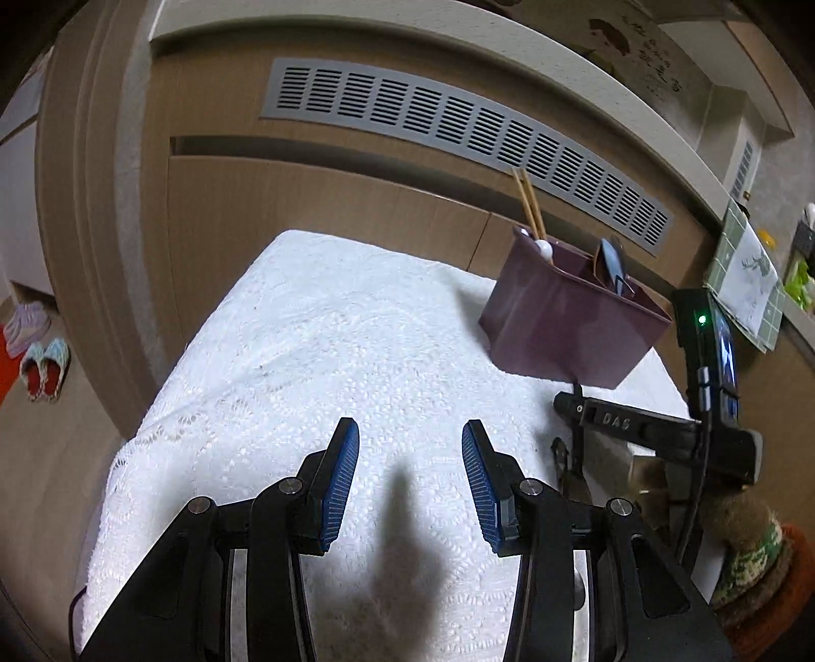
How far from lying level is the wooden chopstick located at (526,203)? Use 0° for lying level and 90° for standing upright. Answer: 47°.
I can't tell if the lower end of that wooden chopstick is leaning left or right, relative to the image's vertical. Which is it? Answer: Right.
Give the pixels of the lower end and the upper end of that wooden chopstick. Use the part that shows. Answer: (536,239) and (514,167)
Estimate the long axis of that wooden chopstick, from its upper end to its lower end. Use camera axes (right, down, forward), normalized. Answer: (0.29, 0.94, 0.18)
